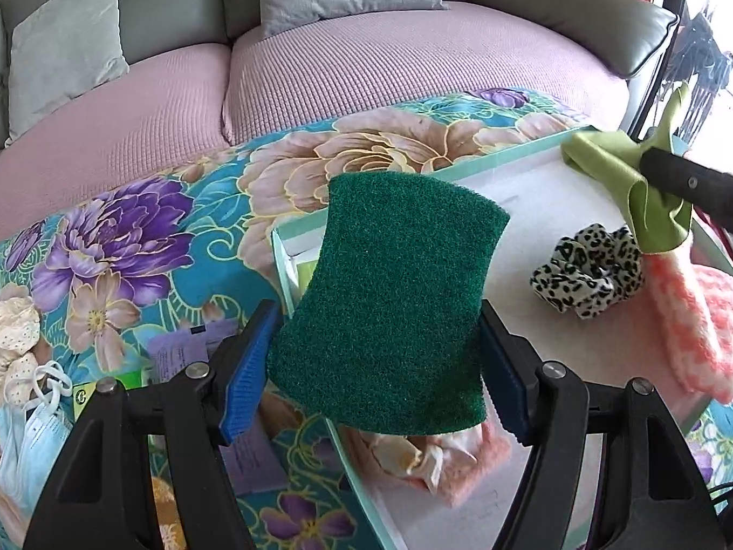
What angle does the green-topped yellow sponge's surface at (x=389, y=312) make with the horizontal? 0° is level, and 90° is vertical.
10 deg.

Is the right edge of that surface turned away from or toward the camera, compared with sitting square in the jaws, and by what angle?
0 deg.

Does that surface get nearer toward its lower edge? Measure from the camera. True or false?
True.

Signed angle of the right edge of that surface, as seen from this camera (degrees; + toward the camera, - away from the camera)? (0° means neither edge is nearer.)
-4

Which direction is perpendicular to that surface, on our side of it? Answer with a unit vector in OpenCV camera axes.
x=0.00, y=-0.36, z=-0.93

